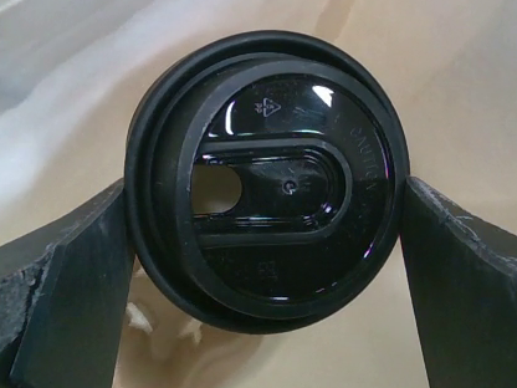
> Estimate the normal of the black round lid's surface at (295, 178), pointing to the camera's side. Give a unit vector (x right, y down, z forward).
(0.19, 0.18, -0.96)
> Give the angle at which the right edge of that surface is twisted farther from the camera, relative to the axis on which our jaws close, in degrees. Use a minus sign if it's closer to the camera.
13
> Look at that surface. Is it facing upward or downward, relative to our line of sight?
Downward.
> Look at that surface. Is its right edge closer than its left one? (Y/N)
N
